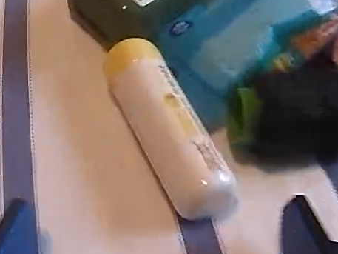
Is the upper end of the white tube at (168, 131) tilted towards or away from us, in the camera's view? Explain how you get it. Ends: upper (120, 42); lower (216, 220)
Axis, lower to upper (right, down, forward): x=-0.42, y=-0.77, z=0.49
Result: away
